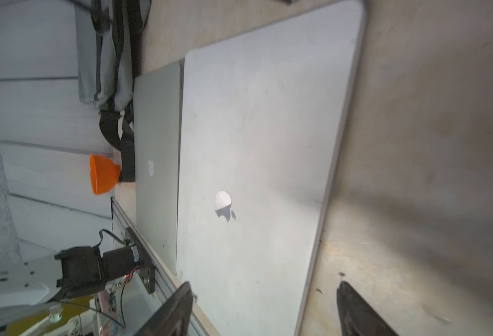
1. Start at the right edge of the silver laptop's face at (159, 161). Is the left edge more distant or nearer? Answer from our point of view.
More distant
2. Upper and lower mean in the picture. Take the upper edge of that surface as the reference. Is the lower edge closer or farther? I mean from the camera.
Farther
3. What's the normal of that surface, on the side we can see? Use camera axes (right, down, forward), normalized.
(-0.72, 0.08, -0.69)
